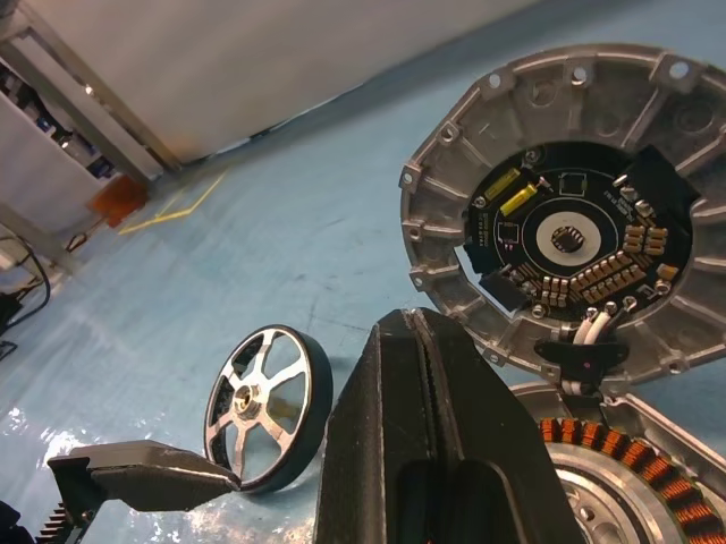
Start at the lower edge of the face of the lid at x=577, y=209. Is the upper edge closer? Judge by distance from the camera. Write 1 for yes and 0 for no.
1

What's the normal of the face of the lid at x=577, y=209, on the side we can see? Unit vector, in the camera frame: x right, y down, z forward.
(-0.48, 0.49, -0.72)

